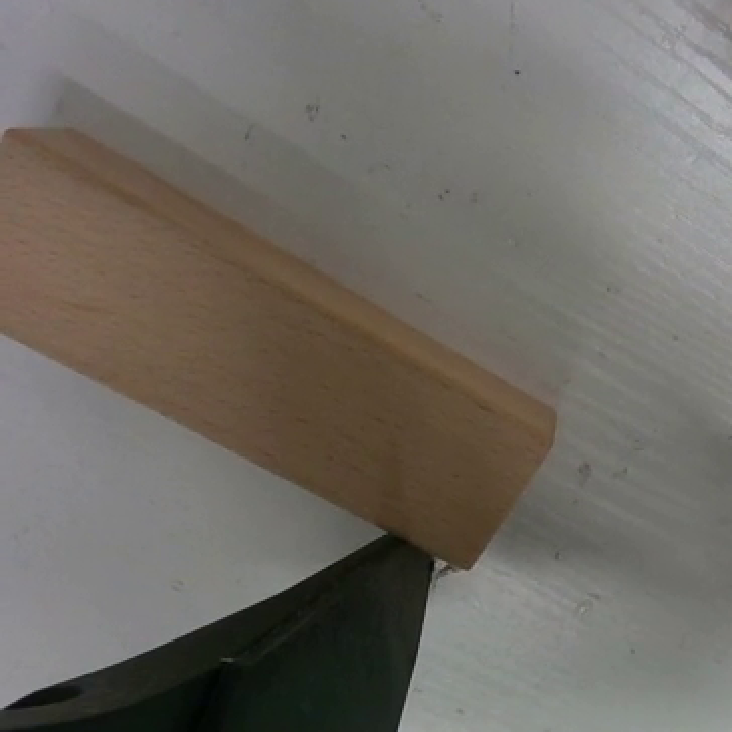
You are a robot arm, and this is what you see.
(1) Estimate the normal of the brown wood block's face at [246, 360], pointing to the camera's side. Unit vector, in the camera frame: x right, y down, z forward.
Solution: x=-0.25, y=0.29, z=-0.92
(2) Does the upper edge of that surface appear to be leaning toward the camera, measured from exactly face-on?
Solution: yes
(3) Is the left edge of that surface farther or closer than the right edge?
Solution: farther
